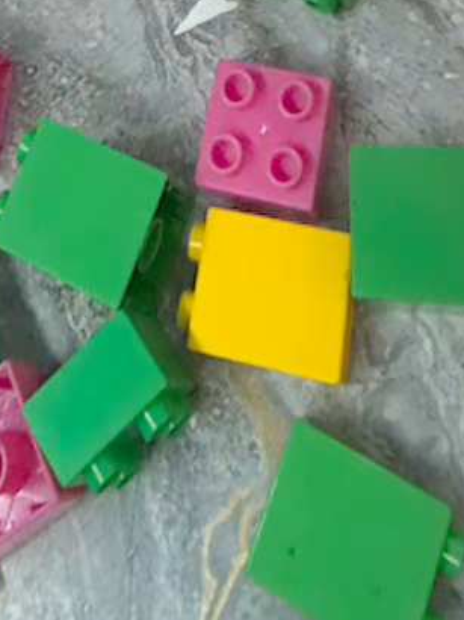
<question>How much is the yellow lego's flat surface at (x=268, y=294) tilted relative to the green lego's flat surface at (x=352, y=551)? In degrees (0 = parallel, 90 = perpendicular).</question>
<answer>0°</answer>
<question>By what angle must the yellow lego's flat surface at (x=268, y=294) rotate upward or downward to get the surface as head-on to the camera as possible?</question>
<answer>turn it 4° downward</answer>
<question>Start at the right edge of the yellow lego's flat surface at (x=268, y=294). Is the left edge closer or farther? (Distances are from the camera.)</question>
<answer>farther</answer>
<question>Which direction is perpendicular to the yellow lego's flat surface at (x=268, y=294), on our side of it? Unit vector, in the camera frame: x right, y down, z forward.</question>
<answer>(-0.21, -0.05, -0.98)</answer>
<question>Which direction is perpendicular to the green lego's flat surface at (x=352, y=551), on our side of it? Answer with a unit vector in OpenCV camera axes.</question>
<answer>(-0.21, -0.06, -0.98)</answer>
